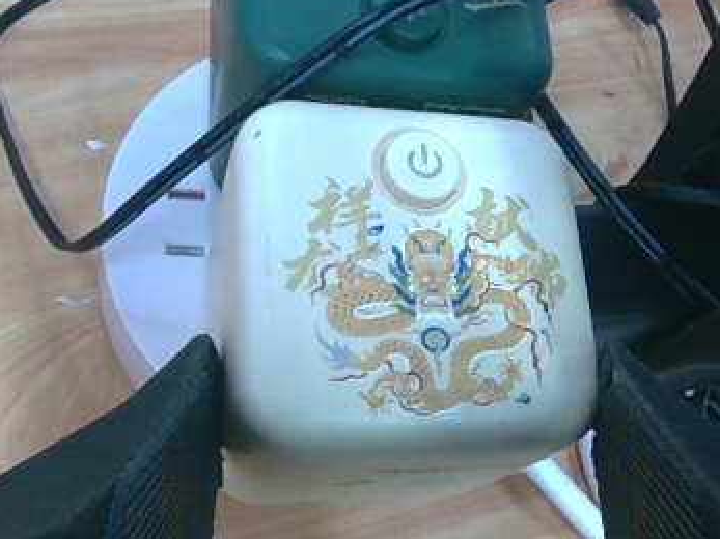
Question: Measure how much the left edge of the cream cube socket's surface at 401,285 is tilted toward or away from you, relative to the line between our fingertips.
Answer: toward by 18°

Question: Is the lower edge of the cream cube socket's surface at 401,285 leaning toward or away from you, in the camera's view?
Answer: toward

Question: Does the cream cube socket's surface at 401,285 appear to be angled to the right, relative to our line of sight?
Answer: yes

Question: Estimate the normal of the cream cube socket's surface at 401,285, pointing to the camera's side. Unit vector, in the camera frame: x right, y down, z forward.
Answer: x=0.23, y=-0.32, z=-0.92

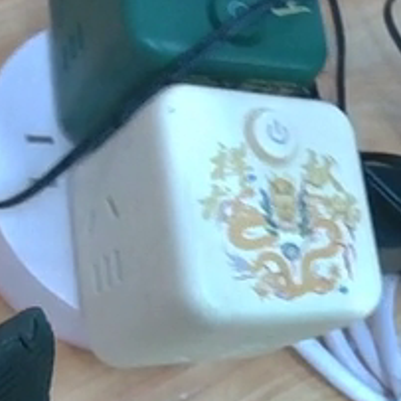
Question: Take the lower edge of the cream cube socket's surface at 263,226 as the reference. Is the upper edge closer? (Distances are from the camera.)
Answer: no

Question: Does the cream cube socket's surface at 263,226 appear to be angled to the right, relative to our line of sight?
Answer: yes

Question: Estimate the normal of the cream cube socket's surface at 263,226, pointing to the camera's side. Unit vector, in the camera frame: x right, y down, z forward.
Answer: x=0.46, y=-0.32, z=-0.83

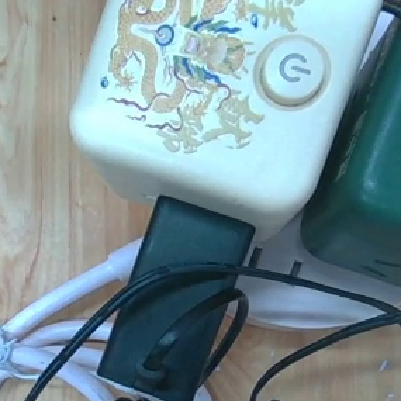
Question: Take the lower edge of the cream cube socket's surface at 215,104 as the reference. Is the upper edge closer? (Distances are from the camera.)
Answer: no

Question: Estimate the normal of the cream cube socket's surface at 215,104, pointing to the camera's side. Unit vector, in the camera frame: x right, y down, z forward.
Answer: x=0.00, y=-0.16, z=-0.99

